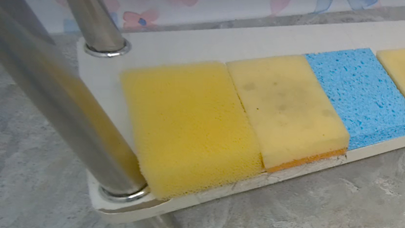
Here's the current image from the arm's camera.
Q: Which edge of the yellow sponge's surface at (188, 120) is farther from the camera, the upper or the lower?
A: Upper.
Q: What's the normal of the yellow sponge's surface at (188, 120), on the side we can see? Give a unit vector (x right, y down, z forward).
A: [-0.17, -0.74, -0.65]
